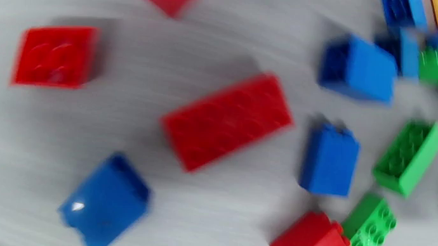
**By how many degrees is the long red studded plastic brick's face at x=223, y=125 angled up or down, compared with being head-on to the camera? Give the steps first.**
Normal (right, down, forward): x=0.18, y=0.01, z=-0.98
Result: 1° down

